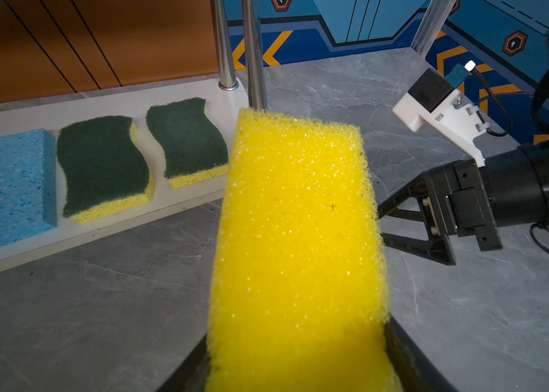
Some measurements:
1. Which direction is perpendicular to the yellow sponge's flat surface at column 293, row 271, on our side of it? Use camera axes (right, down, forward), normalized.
[0.06, -0.48, -0.88]
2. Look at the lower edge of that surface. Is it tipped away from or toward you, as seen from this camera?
Toward me
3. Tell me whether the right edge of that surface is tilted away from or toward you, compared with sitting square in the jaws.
Away from me
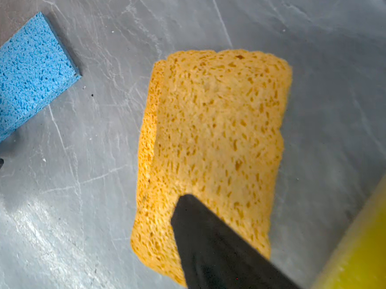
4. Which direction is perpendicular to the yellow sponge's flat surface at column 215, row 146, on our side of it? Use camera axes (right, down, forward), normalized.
[-0.07, -0.01, -1.00]
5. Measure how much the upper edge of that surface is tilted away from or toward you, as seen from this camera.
Away from me by 1°
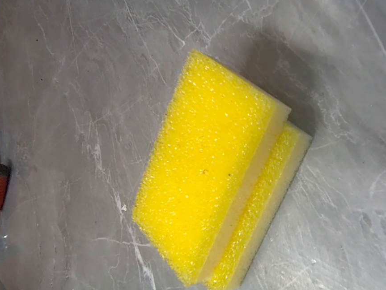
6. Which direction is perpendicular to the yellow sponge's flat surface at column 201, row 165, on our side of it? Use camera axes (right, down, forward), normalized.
[-0.75, -0.03, -0.67]
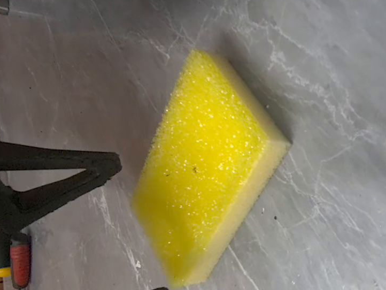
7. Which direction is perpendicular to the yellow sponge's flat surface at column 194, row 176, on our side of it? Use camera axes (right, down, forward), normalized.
[-0.82, 0.01, -0.57]
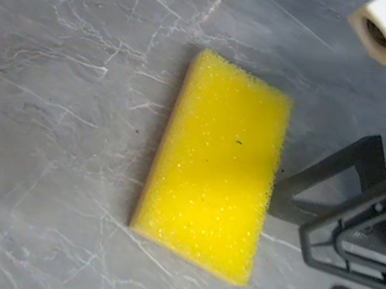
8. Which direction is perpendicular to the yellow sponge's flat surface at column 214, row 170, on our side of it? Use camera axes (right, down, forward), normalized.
[0.42, -0.21, -0.88]
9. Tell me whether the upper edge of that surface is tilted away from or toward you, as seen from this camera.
Away from me
